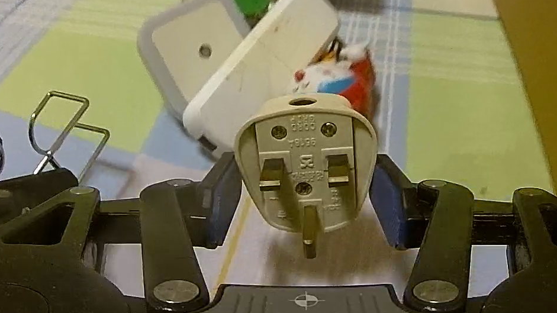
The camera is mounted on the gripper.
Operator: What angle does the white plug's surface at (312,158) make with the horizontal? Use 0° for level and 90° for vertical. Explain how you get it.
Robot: Normal (right, down, forward): (-0.07, 0.30, -0.95)
Up: (-0.06, -0.59, -0.80)
Result: 54°
